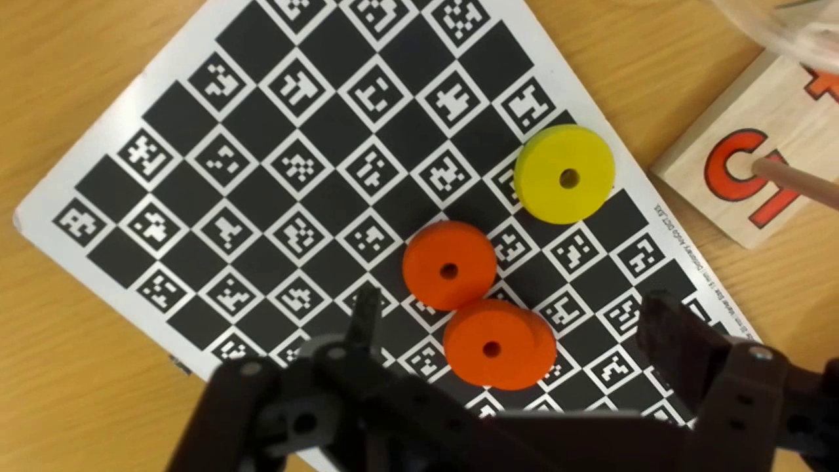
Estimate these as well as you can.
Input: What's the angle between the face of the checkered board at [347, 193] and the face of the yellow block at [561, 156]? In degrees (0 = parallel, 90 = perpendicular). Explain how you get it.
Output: Normal (right, down, forward): x=0.02, y=0.34, z=-0.94
Other normal: x=0.01, y=0.34, z=-0.94
Result: 1°.
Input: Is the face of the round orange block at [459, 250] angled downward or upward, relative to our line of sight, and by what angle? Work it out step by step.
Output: Normal (right, down, forward): x=0.00, y=0.35, z=-0.94
Result: Downward by 22°.
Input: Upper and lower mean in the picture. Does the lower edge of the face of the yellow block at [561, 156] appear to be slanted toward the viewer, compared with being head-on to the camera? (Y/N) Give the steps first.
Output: Normal (right, down, forward): x=0.01, y=0.34, z=-0.94
Result: N
